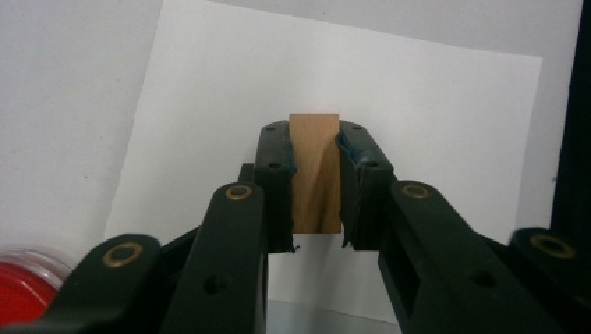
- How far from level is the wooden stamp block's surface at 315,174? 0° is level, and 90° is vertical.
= 7°.
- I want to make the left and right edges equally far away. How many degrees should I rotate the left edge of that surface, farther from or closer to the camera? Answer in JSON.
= {"turn": "farther", "degrees": 4}
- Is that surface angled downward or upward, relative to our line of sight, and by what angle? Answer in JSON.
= {"direction": "down", "degrees": 3}
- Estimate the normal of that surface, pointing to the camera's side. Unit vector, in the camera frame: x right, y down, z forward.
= x=0.01, y=0.03, z=-1.00
